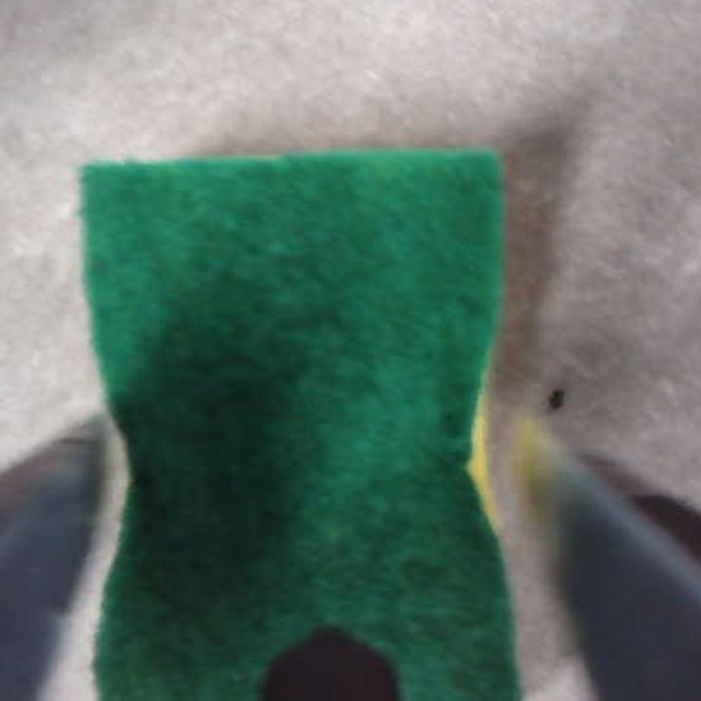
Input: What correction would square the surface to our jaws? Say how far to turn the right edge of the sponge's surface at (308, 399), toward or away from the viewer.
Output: Turn it away from the viewer by 2°
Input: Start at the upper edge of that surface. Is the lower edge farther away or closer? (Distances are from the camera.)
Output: Farther away
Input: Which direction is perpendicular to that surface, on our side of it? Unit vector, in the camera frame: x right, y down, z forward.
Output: [0.02, 0.09, -1.00]
